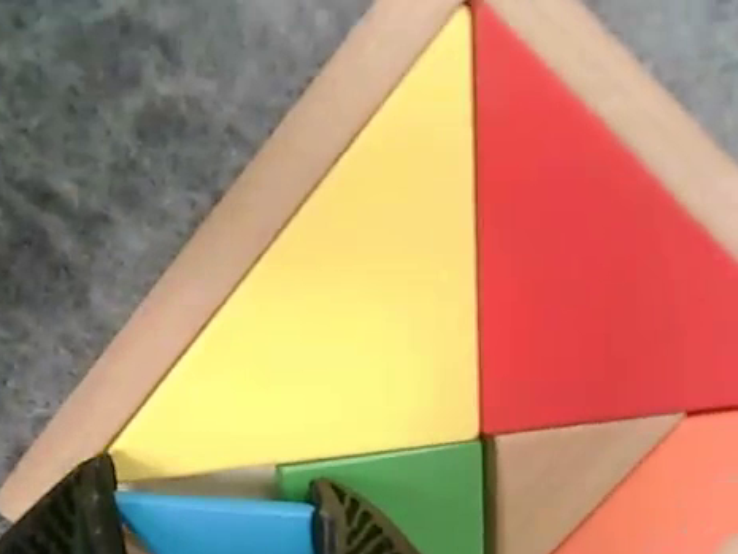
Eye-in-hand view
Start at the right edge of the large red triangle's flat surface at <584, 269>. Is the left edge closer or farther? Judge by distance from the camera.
Closer.
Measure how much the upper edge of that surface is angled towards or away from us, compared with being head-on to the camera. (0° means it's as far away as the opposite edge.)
8° towards us.
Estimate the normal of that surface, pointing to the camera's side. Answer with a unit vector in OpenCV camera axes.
[0.26, 0.11, -0.96]
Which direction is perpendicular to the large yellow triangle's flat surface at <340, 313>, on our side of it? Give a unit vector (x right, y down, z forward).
[0.25, 0.13, -0.96]
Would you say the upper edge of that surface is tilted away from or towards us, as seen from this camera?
Towards us.
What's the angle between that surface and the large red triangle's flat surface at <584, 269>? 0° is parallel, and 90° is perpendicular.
1°.
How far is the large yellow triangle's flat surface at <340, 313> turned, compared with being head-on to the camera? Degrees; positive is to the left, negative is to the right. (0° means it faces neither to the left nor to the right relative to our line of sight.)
-13
